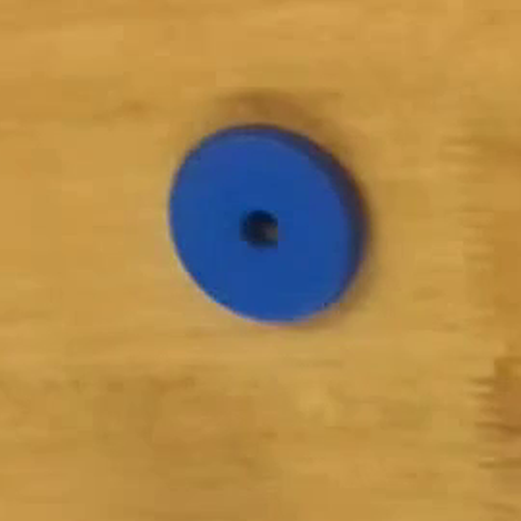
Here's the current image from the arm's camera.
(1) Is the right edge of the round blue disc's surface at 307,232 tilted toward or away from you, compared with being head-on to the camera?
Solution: Toward
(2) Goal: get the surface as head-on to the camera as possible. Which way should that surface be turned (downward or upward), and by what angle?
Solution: Turn it 10 degrees up
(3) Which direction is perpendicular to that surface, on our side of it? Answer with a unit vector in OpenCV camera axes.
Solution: [-0.33, 0.18, -0.93]
